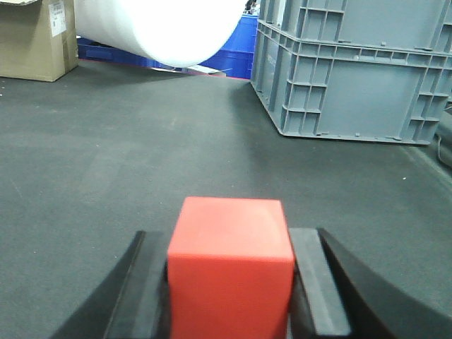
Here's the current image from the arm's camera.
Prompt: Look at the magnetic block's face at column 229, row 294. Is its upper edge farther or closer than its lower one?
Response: closer

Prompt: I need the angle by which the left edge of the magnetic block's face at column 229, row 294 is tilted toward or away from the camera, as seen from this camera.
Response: toward by 1°

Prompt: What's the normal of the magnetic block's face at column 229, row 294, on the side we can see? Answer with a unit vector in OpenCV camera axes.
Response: x=0.01, y=0.42, z=-0.91

